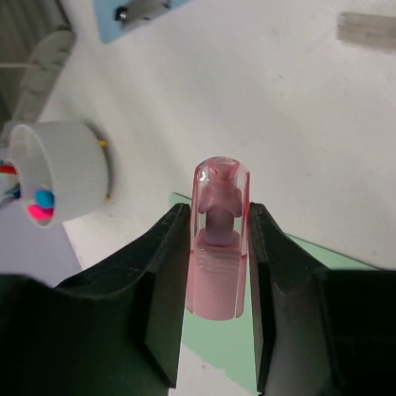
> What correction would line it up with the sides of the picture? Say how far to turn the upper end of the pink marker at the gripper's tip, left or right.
turn it left by 4°
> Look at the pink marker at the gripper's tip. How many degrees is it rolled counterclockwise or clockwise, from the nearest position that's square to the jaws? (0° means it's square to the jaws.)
clockwise by 5°
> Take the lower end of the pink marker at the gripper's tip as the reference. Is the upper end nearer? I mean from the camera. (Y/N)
Y
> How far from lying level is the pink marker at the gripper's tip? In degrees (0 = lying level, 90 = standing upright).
5°
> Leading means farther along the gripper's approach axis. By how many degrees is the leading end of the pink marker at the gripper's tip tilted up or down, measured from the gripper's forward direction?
up by 64°
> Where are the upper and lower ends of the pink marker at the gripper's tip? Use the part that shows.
(x=225, y=157) and (x=214, y=319)
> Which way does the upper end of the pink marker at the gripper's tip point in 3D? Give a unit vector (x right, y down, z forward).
x=0.03, y=-0.88, z=-0.48
